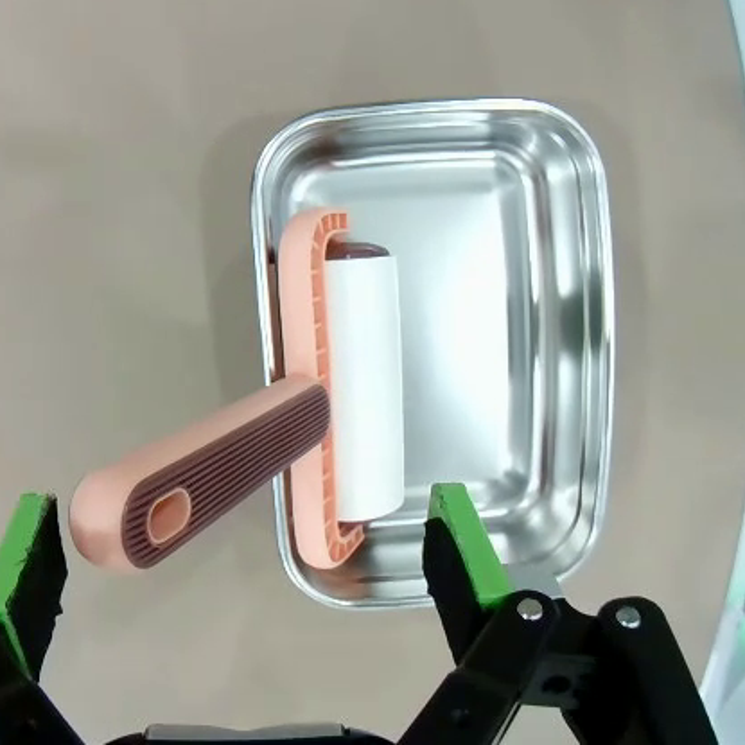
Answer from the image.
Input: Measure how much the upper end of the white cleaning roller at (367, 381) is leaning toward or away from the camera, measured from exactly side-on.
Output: toward the camera by 11 deg
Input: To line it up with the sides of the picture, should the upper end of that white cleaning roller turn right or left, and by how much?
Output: turn it right by 2 deg
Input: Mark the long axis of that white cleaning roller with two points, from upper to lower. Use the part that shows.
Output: (360, 241) and (371, 521)
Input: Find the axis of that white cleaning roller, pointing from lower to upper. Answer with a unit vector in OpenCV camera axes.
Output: (-0.04, -0.99, -0.16)
